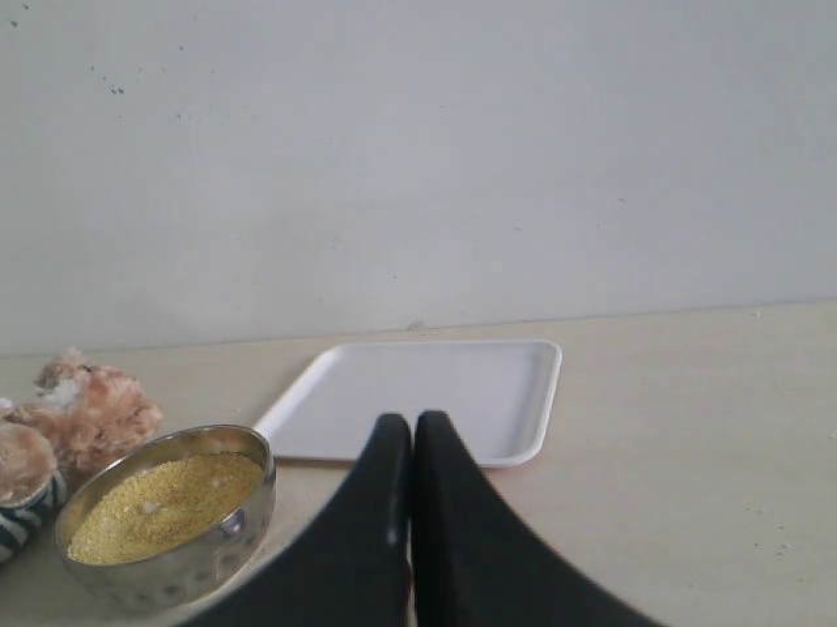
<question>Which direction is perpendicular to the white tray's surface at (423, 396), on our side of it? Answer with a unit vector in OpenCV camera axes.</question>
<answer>(-0.18, -0.91, -0.38)</answer>
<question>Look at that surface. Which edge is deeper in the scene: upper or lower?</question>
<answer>Upper</answer>
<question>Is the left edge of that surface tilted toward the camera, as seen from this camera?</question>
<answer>No</answer>
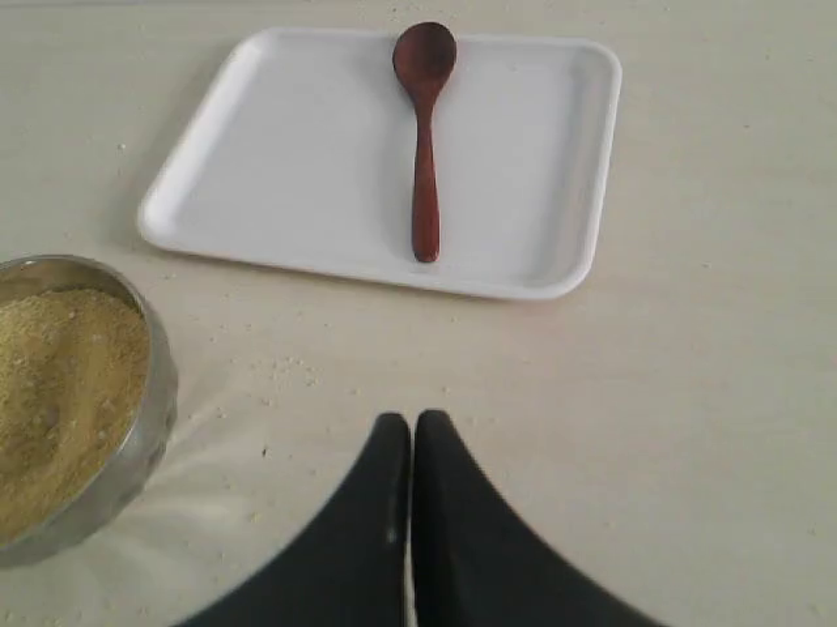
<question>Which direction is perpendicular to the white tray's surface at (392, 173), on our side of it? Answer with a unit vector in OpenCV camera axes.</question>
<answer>(-0.14, -0.49, -0.86)</answer>
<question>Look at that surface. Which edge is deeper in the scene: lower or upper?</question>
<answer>Upper</answer>
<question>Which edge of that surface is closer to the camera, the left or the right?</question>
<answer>Right</answer>
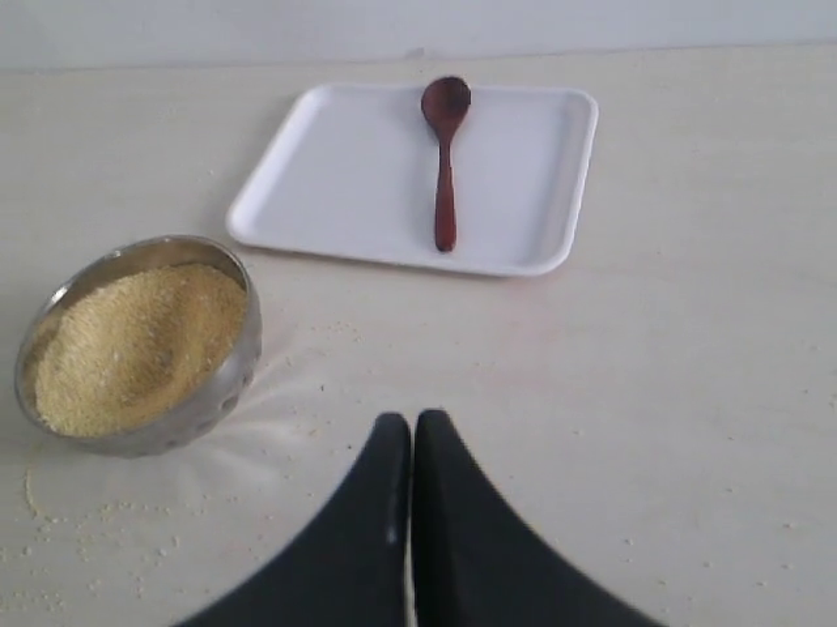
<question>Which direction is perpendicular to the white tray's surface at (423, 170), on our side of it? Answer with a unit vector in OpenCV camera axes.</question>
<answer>(-0.17, -0.59, -0.79)</answer>
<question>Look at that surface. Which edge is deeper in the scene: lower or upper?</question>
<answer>Upper</answer>
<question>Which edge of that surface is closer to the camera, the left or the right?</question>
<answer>Right</answer>
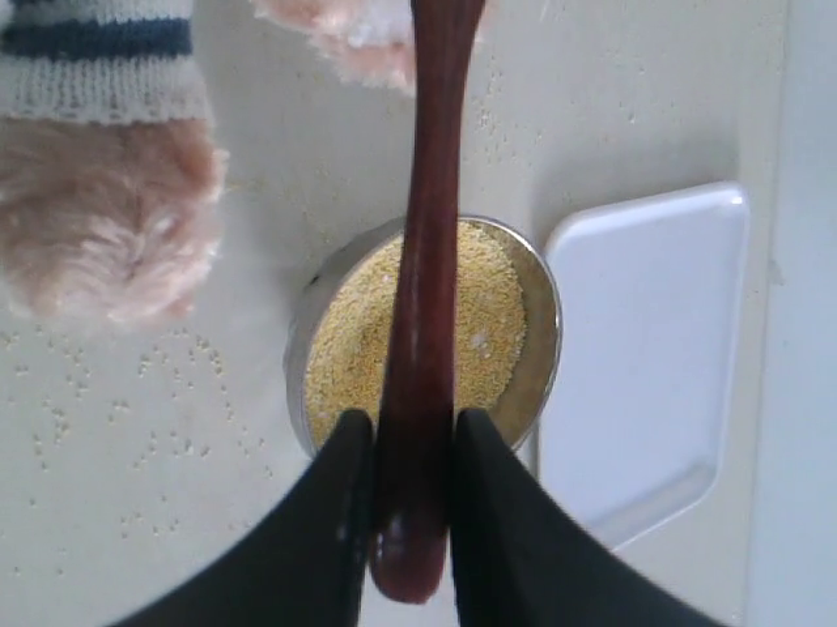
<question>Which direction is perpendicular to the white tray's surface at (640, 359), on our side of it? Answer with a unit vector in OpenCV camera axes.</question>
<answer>(0.52, 0.27, -0.81)</answer>
